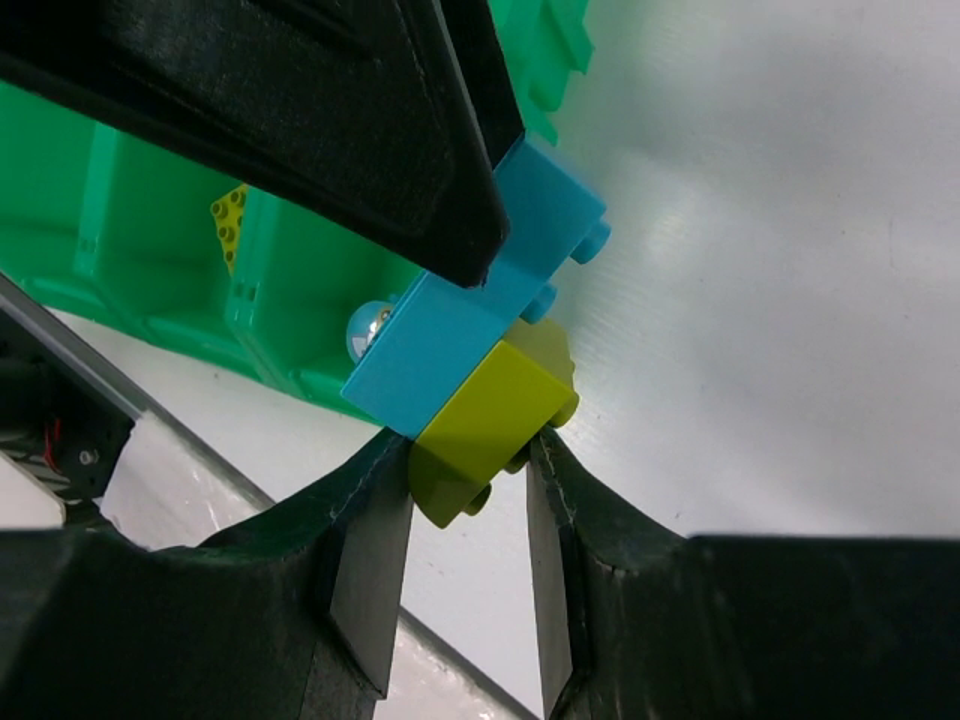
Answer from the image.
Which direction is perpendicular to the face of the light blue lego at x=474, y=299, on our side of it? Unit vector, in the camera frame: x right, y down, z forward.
(-0.07, 0.39, -0.92)
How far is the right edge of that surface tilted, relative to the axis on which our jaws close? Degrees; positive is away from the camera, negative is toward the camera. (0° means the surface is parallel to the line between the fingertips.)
-2
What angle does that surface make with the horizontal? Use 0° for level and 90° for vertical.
29 deg
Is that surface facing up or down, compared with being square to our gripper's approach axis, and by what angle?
28 deg up
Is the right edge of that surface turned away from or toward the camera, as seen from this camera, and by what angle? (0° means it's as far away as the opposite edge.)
5 deg toward
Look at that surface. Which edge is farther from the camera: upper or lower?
lower
